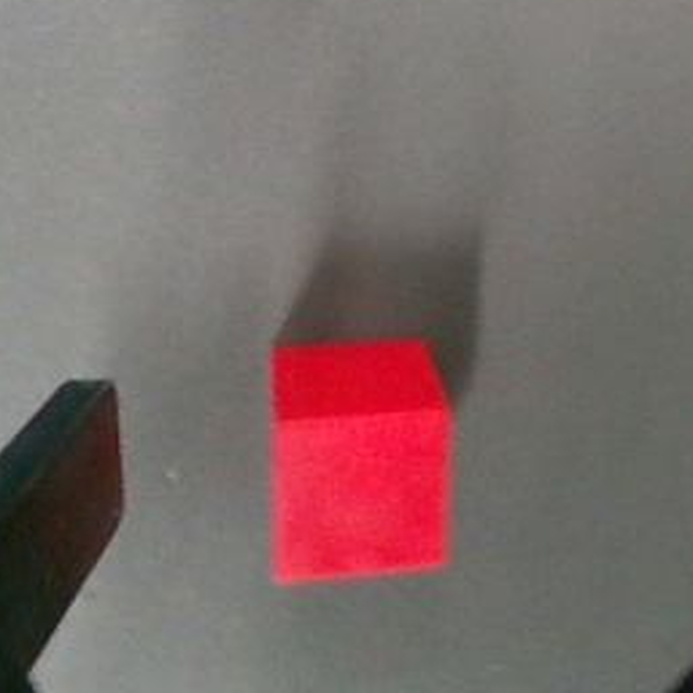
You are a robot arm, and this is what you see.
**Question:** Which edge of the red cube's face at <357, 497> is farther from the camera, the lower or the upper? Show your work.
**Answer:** Normal (right, down, forward): (0.07, 0.33, -0.94)
Result: The lower edge

